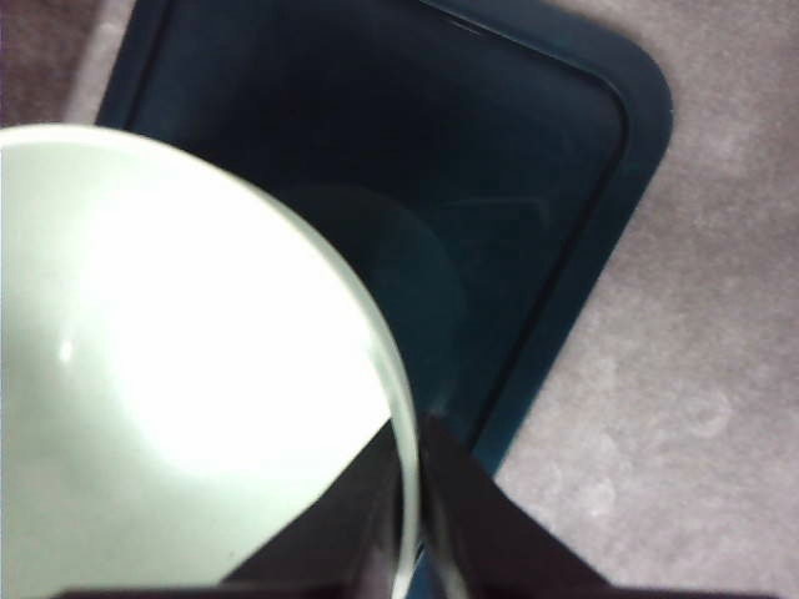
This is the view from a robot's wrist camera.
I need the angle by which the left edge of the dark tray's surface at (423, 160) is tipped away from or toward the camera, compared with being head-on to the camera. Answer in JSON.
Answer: {"direction": "away", "degrees": 7}
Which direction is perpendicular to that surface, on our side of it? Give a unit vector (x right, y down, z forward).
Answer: x=-0.17, y=0.13, z=-0.98
